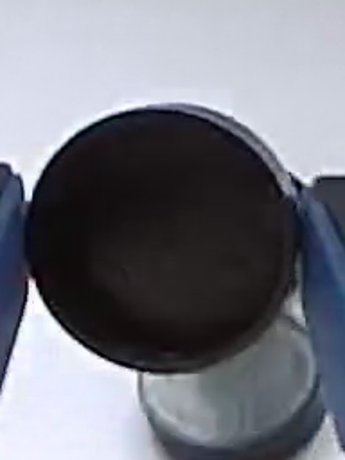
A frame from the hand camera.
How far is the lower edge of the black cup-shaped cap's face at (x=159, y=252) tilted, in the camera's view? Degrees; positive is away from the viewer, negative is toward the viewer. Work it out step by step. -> Normal (right, down, forward): (-0.16, 0.06, -0.99)
Result: 5
